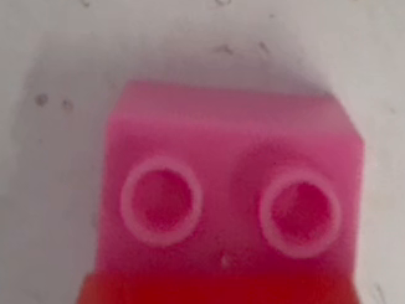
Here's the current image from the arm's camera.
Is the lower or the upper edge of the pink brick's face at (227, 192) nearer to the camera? Upper
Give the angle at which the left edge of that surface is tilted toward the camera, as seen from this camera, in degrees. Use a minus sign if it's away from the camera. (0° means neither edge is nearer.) -2
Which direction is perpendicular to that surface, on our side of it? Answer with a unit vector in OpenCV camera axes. x=-0.06, y=0.20, z=-0.98
